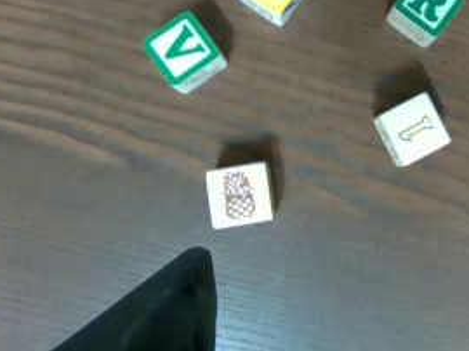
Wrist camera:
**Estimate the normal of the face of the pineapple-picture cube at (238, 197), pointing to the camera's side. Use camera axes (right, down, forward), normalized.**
[-0.14, 0.04, -0.99]

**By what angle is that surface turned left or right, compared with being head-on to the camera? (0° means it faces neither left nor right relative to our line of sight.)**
Left by 8 degrees

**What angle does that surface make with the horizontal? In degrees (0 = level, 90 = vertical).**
1 degree

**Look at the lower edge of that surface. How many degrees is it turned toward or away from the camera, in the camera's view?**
Away from the camera by 4 degrees

